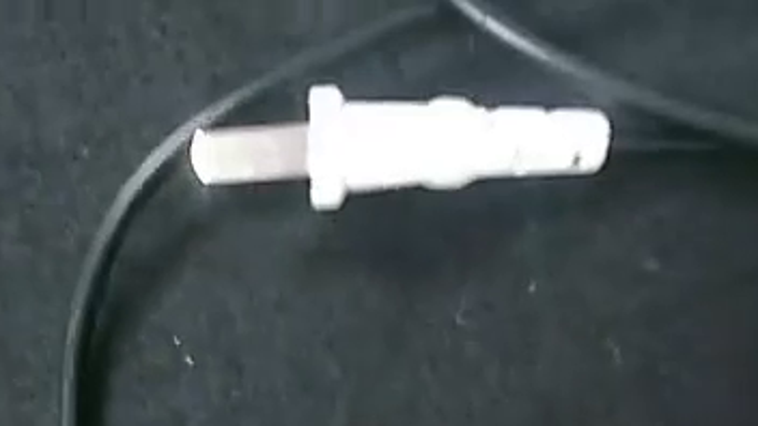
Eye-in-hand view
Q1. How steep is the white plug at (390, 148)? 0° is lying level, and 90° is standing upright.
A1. 4 deg

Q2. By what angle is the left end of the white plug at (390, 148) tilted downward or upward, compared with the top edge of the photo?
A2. down by 2 deg

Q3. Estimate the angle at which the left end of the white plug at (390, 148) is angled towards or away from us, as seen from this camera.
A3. away by 1 deg

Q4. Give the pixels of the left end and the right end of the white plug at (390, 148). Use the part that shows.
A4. (190, 156) and (610, 139)

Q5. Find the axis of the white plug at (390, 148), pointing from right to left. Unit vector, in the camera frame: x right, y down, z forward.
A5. x=-1.00, y=-0.01, z=0.02

